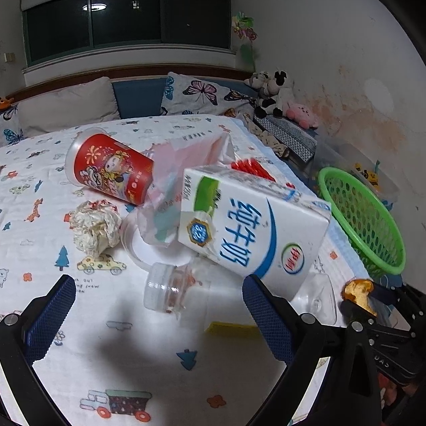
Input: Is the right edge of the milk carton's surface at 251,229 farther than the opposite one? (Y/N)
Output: N
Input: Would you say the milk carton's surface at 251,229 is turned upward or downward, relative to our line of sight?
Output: down
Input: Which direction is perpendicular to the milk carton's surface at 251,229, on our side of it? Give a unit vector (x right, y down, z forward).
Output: [-0.55, 0.28, -0.79]
